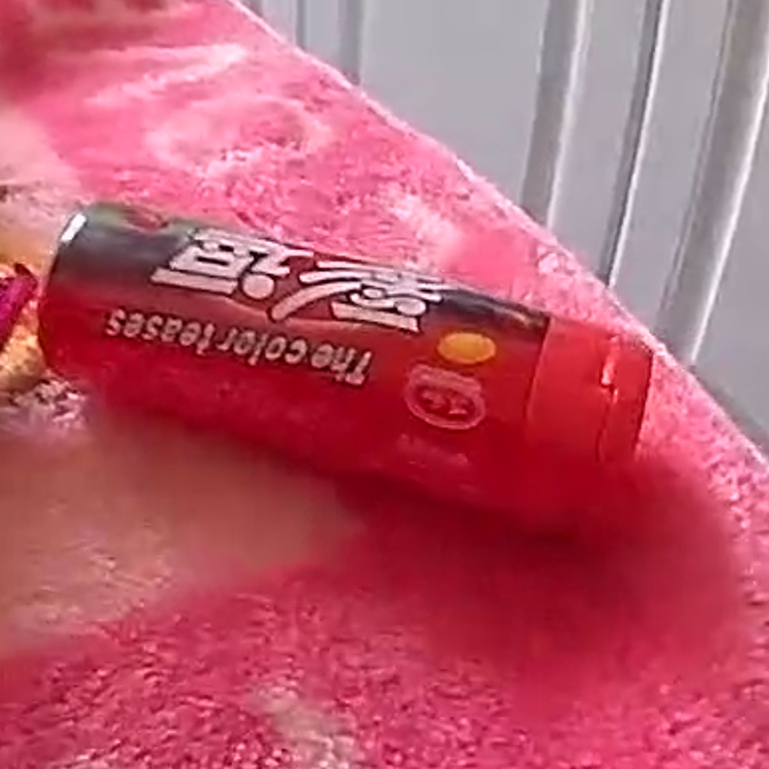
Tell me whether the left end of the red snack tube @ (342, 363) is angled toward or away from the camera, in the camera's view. Away
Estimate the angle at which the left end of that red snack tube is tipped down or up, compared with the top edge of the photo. 16° up
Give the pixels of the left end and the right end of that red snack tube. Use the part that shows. (42, 287) and (634, 457)
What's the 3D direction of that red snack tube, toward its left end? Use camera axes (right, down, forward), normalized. (-0.95, -0.25, 0.16)
